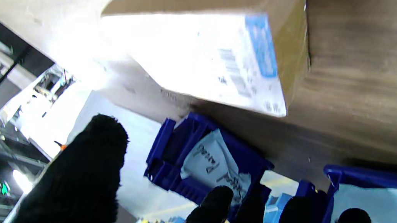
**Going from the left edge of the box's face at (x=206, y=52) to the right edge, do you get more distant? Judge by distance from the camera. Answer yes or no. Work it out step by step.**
Normal (right, down, forward): (-0.51, 0.79, -0.34)
Result: no

